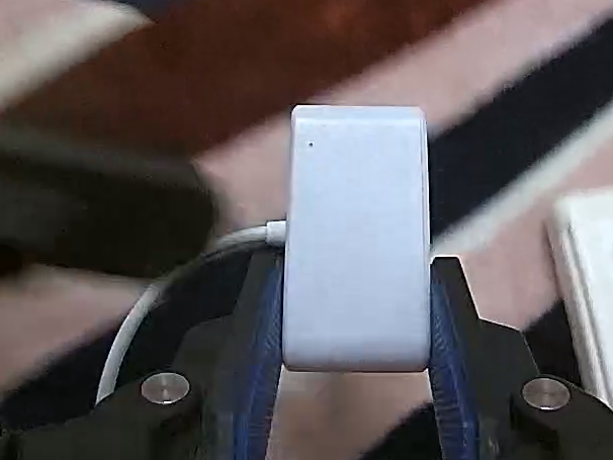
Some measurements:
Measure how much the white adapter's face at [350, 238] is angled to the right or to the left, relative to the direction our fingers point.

3 degrees left

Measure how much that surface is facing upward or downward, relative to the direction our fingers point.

36 degrees up

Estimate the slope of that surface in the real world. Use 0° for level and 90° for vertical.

15 degrees

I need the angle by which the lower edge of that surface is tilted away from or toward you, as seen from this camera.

10 degrees toward

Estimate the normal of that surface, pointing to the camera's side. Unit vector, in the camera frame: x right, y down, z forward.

[-0.09, -0.18, -0.98]

